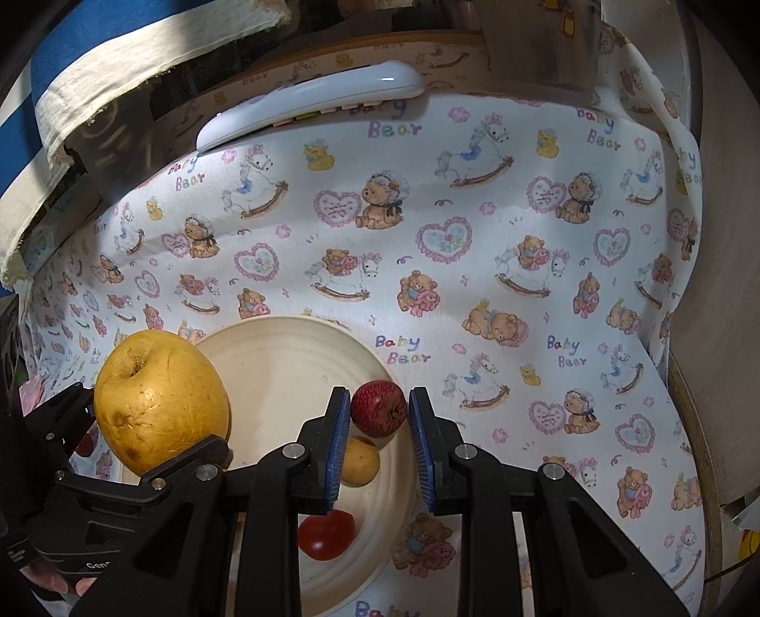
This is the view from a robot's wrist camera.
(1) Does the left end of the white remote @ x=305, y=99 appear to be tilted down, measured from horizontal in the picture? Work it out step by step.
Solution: Ends: left x=192, y=140; right x=424, y=82
Result: yes
